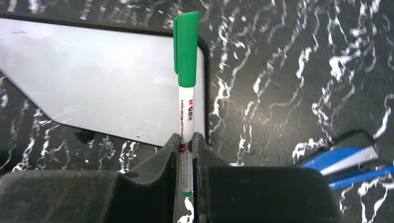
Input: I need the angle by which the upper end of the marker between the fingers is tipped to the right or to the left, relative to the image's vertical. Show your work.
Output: Ends: upper (184,11); lower (187,196)
Result: 1 degree to the left
